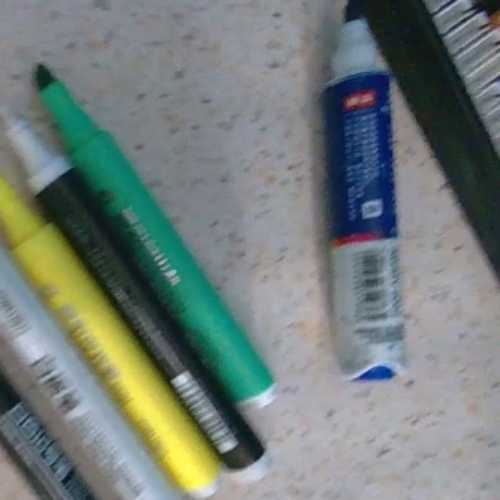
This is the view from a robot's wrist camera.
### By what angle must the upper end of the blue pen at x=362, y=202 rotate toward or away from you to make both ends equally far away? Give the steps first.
Ends: upper x=355, y=1; lower x=368, y=380
Axis, lower to upper (right, down, forward): [-0.08, -0.99, 0.06]
Result: Turn it 7° toward me.

